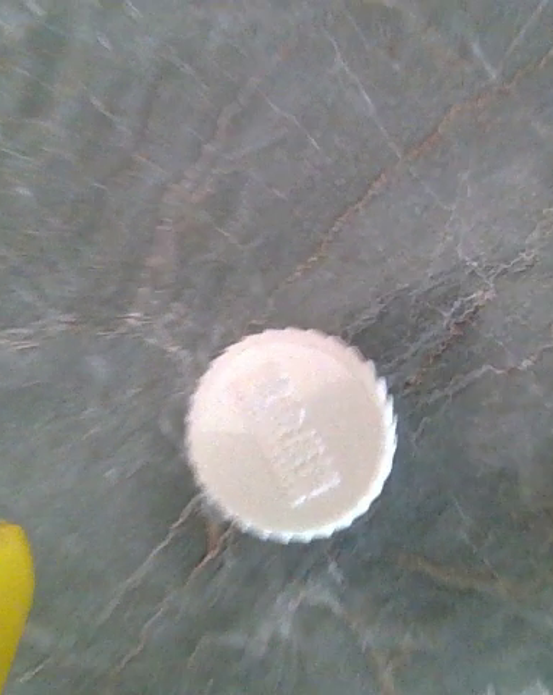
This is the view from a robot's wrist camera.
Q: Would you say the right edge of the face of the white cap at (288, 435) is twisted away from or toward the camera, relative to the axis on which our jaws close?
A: toward
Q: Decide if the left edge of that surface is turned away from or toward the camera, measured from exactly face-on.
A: away
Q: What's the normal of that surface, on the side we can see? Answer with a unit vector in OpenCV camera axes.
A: x=-0.21, y=0.00, z=-0.98
